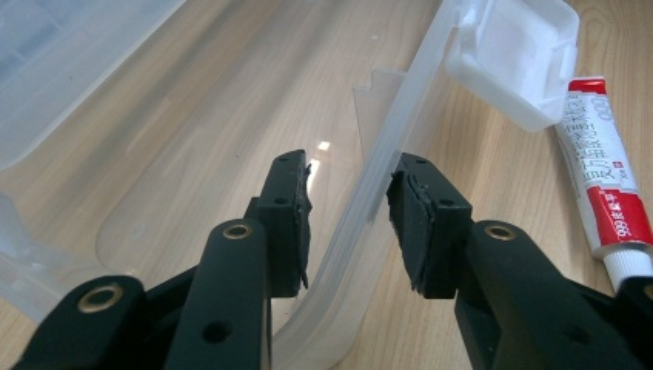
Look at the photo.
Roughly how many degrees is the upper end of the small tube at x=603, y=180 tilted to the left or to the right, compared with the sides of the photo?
Left by 16 deg.
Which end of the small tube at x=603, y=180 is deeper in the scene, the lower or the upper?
Upper.
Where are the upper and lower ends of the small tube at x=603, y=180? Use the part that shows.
x=574, y=79 and x=635, y=290
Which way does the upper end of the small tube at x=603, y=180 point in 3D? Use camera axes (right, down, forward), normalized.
x=0.21, y=-0.82, z=0.54
